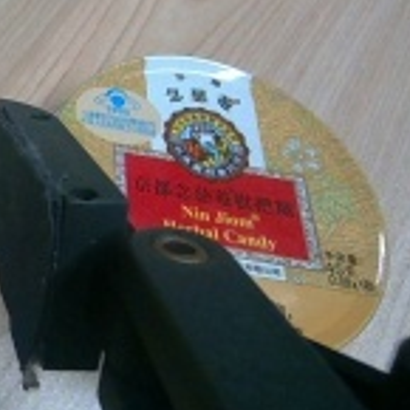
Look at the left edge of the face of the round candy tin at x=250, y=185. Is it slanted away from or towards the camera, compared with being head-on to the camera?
Towards
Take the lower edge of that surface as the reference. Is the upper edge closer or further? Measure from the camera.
Further
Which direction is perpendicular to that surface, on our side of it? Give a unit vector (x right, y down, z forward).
x=0.47, y=-0.40, z=-0.79
